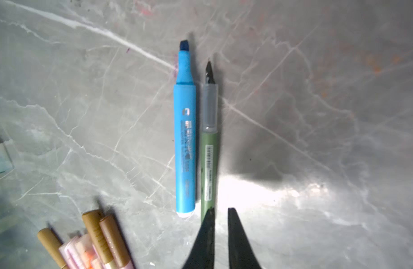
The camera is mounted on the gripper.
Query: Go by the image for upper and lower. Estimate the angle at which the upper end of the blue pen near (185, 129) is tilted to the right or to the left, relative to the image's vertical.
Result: 1° to the left
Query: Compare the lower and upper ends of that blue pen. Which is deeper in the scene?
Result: the lower end
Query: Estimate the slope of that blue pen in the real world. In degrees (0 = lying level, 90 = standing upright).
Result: 3°
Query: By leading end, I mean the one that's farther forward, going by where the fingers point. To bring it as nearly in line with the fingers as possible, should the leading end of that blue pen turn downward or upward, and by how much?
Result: turn it 75° downward
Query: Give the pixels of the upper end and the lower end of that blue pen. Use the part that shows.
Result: (184, 40) and (186, 217)
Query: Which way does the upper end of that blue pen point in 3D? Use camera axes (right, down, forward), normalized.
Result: (0.01, -0.97, -0.23)
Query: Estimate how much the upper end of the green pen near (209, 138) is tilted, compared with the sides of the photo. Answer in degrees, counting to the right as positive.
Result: 1
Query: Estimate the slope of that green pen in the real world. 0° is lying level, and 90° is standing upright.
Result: 2°
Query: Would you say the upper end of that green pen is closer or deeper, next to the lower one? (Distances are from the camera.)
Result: closer
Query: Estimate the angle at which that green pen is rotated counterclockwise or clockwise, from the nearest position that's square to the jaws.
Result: 2° clockwise
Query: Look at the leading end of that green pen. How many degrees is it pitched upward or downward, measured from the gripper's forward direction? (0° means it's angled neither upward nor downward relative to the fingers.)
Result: 75° upward
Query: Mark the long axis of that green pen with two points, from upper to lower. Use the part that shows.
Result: (210, 60) and (207, 221)
